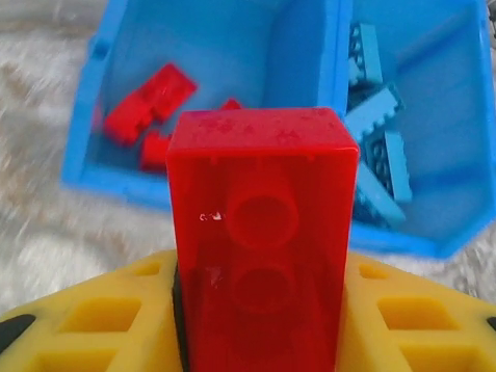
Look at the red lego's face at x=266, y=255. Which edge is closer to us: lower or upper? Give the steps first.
Normal (right, down, forward): x=0.04, y=0.40, z=-0.91
Result: Upper.
